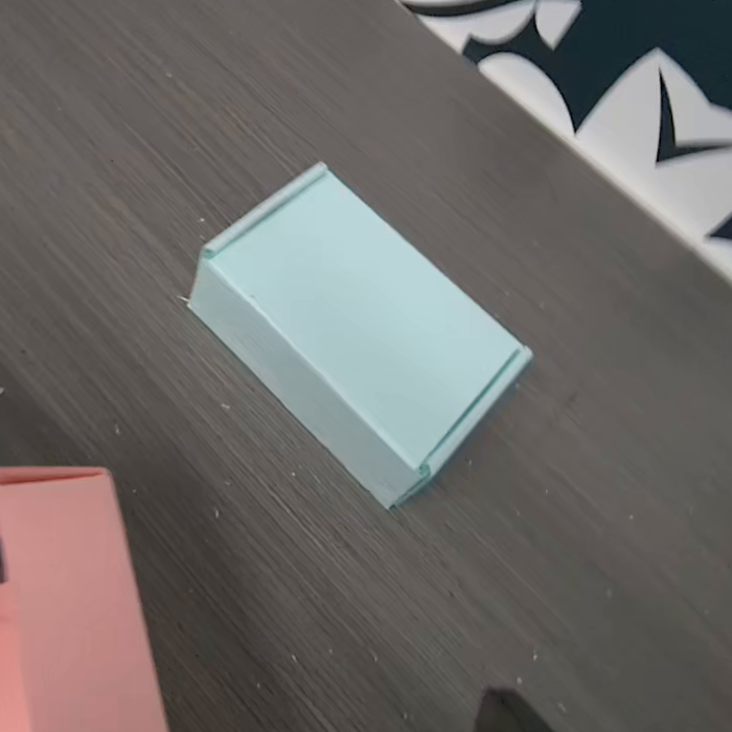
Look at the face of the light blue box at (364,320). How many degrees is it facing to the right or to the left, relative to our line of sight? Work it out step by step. Normal (right, down, forward): (0.35, -0.48, -0.80)
Result: 24 degrees right
